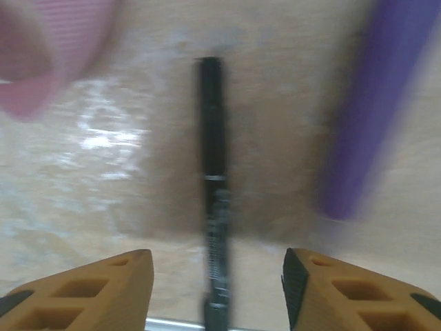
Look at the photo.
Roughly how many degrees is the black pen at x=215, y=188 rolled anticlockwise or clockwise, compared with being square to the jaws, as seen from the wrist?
1° anticlockwise
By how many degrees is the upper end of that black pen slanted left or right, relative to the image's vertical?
2° left
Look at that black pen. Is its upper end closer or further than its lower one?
closer
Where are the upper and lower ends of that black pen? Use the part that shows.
x=210, y=56 and x=220, y=330
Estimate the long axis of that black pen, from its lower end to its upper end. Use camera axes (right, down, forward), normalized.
x=-0.02, y=-0.92, z=-0.39
